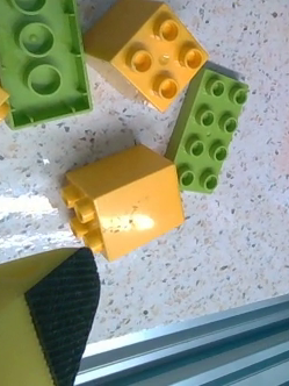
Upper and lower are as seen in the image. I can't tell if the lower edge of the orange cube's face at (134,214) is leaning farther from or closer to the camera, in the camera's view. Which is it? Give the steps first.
Normal (right, down, forward): (0.47, 0.37, -0.80)
Result: farther from the camera
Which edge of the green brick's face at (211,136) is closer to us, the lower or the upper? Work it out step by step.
Normal (right, down, forward): (0.45, 0.36, -0.82)
Result: the upper edge
